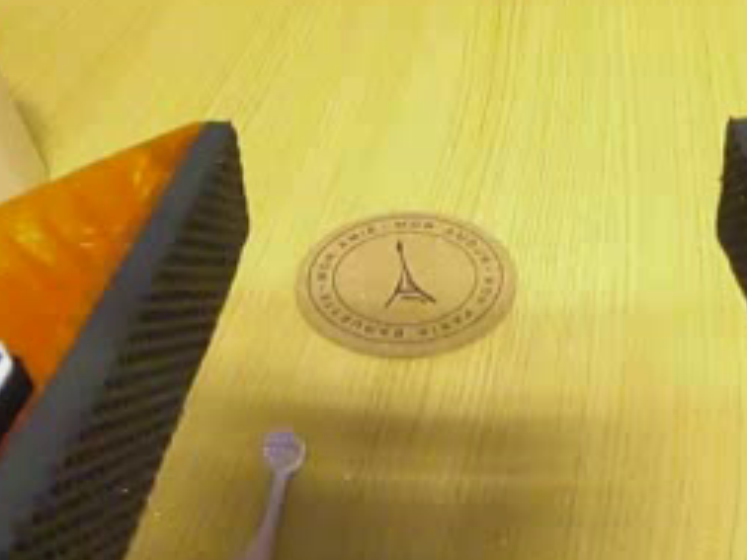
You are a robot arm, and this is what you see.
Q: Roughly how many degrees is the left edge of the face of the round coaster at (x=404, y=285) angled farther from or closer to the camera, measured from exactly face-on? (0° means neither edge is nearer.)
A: Farther from the camera by 5 degrees
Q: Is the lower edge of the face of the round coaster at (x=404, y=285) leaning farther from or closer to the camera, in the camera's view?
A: Closer to the camera
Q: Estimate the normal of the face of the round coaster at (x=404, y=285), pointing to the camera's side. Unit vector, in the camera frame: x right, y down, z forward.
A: (-0.09, -0.55, -0.83)
